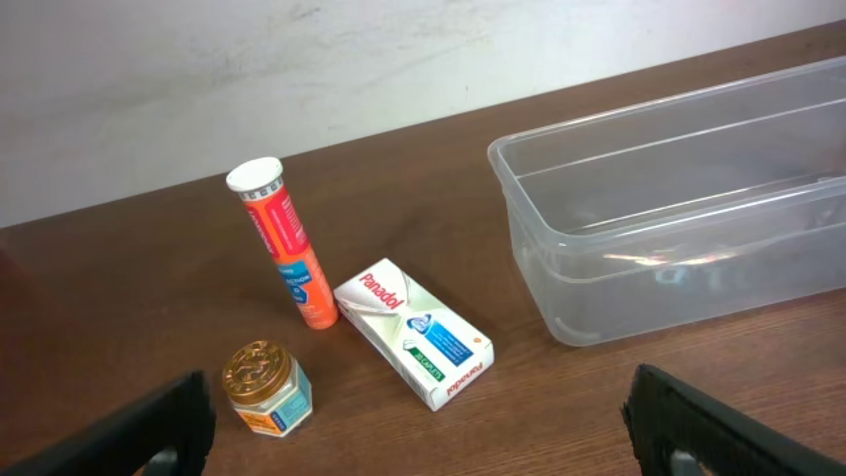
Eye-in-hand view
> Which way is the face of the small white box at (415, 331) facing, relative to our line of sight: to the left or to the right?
Left.
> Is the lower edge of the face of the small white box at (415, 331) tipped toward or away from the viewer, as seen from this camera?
Toward.
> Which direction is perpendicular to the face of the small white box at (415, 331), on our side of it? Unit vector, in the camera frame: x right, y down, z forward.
(-0.16, -0.76, -0.63)
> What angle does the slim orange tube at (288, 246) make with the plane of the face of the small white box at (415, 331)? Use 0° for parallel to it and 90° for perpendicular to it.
89°.
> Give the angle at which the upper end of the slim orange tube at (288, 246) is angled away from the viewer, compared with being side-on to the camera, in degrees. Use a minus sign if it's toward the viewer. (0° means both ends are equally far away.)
-37
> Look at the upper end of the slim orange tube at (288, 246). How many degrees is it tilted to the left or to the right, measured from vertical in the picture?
Left by 27°.
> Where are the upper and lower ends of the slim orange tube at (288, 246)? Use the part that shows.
(246, 162) and (329, 325)
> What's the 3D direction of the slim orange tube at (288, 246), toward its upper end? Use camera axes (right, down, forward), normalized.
(-0.17, -0.74, -0.65)
